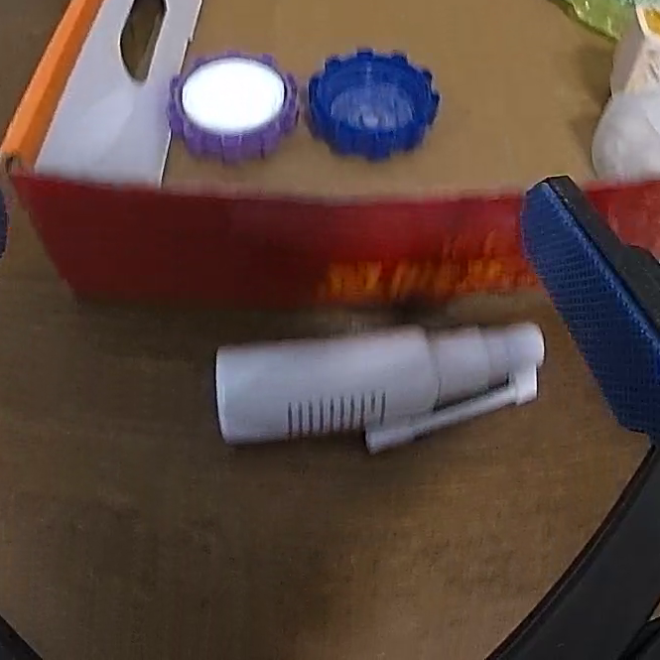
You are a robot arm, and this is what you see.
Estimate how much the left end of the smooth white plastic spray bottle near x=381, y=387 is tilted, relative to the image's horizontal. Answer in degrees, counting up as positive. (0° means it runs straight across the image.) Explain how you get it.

Ends: left x=214, y=395; right x=546, y=359
Result: -6

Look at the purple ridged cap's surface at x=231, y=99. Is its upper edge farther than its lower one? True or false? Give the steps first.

Normal (right, down, forward): (0.09, -0.37, -0.93)
Result: True.

